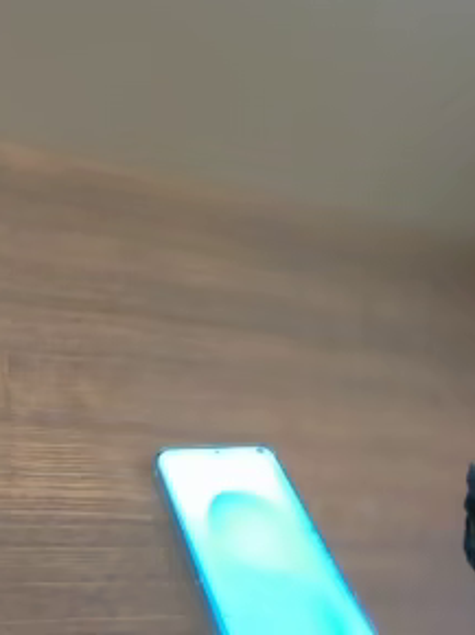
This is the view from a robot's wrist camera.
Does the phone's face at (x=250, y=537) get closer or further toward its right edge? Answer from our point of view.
Further.

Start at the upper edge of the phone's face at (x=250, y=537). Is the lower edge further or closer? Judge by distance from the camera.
Closer.

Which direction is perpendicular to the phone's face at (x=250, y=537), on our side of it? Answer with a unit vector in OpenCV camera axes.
[0.37, -0.76, -0.53]

